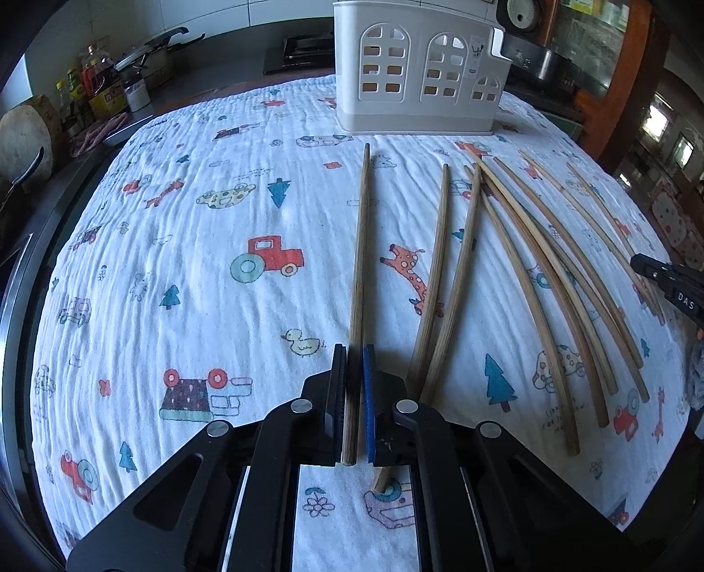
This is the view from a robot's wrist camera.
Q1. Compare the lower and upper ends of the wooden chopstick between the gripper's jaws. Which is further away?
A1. upper

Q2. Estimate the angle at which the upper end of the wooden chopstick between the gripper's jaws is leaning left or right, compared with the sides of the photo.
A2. right by 3°

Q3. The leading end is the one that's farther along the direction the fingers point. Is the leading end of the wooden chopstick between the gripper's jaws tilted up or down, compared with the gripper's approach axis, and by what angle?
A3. up by 43°

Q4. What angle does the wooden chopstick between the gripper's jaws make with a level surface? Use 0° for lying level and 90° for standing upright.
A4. 0°

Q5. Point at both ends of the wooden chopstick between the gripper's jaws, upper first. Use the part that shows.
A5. column 367, row 143 and column 347, row 465

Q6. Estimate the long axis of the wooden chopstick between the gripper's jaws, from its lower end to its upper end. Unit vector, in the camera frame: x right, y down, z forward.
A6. x=0.06, y=-0.85, z=0.52

